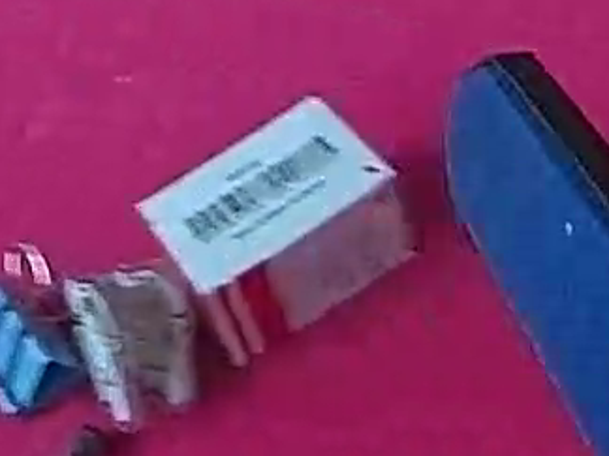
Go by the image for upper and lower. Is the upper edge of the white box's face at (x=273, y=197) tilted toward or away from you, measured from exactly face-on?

Away.

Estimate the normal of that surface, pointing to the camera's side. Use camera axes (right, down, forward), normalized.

(-0.19, -0.57, -0.80)

